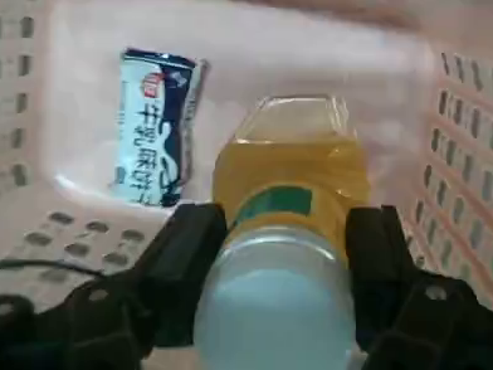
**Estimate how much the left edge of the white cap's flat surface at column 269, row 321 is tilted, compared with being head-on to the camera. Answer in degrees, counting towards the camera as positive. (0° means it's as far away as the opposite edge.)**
-7

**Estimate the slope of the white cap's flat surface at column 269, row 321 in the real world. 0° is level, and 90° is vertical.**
2 degrees.

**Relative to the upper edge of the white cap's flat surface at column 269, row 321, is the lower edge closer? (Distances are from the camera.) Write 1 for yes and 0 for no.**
0

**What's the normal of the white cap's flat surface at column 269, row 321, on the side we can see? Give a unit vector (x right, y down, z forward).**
(-0.16, 0.35, -0.92)

